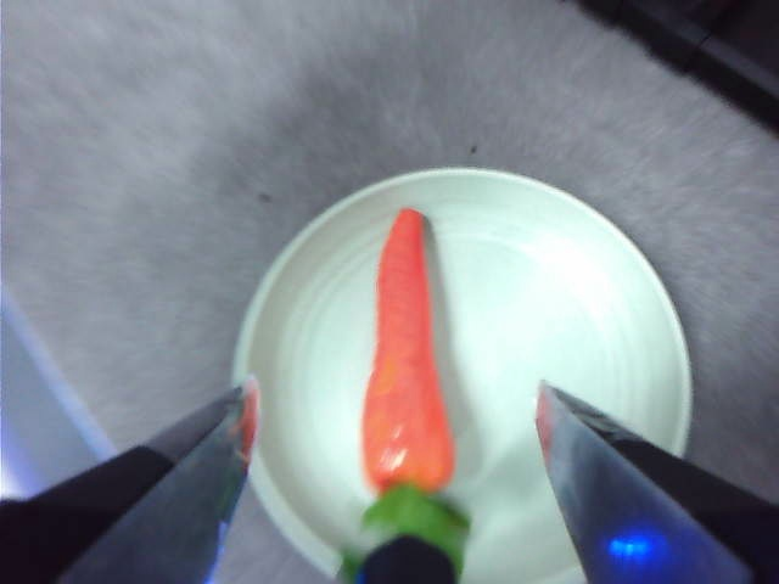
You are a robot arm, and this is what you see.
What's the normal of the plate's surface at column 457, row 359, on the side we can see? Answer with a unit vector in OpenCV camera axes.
(-0.17, -0.29, -0.94)
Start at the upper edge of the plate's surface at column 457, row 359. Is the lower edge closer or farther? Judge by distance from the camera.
closer
